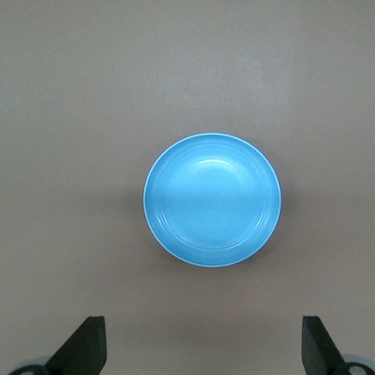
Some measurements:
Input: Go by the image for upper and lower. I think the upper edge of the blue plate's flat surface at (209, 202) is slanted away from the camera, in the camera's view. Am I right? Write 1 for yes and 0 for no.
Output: 0
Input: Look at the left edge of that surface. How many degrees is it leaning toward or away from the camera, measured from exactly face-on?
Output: 2 degrees away from the camera.
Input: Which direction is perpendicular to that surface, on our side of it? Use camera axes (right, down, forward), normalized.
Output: [-0.09, 0.14, -0.99]
